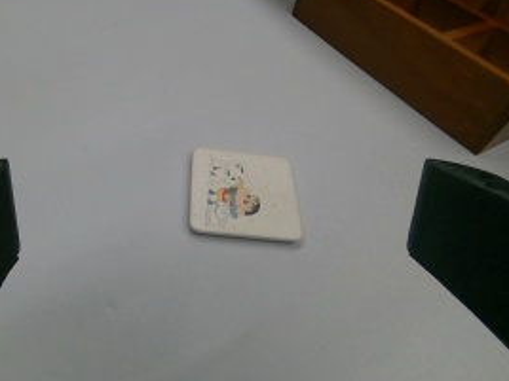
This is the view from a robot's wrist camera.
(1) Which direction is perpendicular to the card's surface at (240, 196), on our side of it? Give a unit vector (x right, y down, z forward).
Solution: [0.24, -0.63, -0.74]
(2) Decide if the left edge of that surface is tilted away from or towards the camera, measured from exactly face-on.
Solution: Towards the camera.
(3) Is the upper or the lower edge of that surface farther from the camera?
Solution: The upper edge.
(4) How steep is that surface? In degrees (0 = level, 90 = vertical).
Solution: 1 degree.
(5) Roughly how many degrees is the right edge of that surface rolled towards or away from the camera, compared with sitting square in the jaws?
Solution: Away from the camera by 7 degrees.
